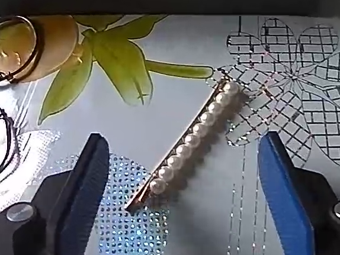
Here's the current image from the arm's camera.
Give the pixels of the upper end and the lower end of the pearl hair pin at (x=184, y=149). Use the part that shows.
(x=236, y=83) and (x=130, y=213)
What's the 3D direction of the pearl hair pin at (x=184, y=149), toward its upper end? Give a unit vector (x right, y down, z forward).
[0.62, -0.74, 0.28]
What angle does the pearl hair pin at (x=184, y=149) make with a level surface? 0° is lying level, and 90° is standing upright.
1°
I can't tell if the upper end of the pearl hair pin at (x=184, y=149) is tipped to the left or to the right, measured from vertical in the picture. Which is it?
to the right
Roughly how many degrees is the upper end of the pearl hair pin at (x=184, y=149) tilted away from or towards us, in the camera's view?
away from us by 16°
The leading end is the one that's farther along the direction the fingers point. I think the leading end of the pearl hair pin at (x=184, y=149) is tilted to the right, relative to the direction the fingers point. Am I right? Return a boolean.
true
